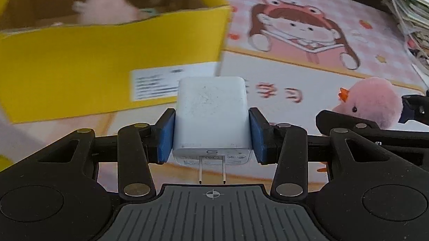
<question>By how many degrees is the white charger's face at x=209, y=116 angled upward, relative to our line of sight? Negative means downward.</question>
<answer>33</answer>
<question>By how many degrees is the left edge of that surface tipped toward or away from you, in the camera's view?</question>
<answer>1 deg away</answer>
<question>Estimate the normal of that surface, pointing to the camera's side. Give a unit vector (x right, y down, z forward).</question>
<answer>[-0.01, -0.54, -0.84]</answer>
